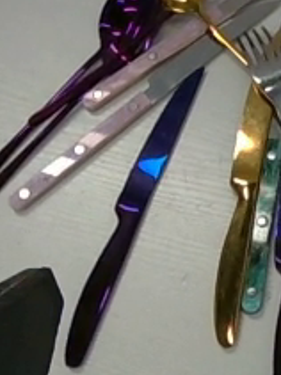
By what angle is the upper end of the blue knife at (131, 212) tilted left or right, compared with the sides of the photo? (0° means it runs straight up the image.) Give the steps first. Ends: upper (194, 65); lower (65, 365)
Result: 23 deg right
